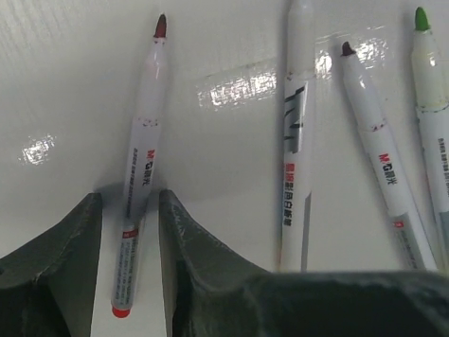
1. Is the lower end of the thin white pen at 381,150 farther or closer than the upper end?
farther
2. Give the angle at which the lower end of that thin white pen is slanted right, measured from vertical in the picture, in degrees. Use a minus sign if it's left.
19
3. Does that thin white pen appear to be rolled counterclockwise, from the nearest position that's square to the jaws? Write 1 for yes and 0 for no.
1
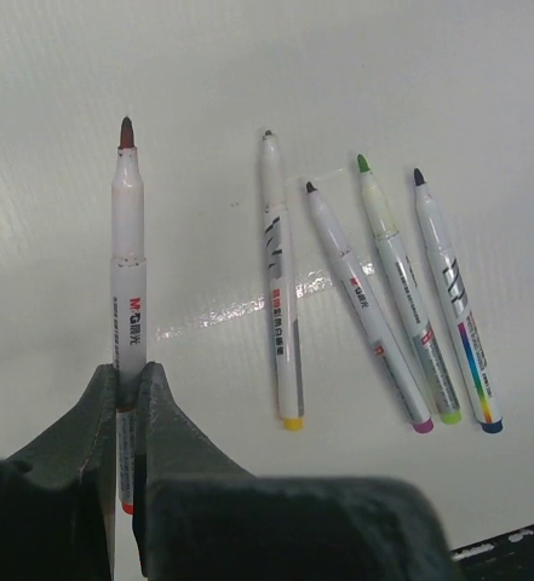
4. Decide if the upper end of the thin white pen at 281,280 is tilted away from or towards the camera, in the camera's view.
towards
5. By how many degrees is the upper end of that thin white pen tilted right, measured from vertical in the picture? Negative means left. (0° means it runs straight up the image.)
-5
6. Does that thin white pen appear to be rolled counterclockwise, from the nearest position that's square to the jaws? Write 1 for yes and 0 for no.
1
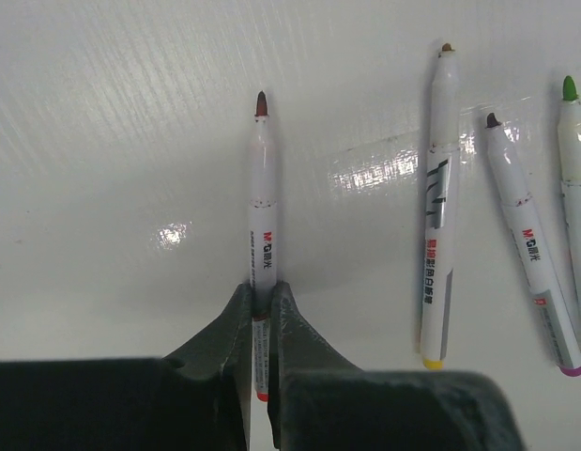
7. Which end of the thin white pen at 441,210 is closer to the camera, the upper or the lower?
upper
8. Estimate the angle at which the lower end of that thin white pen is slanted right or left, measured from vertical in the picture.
left by 3 degrees
